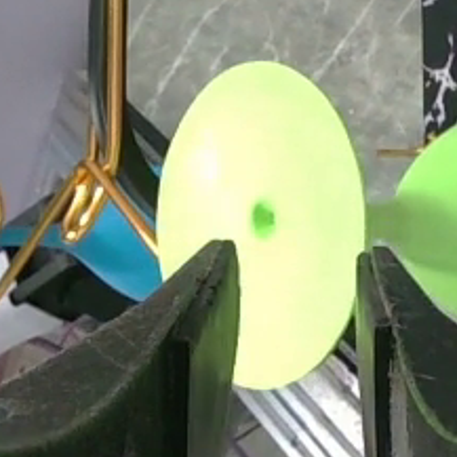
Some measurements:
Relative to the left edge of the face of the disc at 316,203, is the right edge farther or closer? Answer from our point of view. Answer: Closer.
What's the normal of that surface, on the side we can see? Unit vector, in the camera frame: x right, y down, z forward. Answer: (-0.77, 0.01, -0.64)
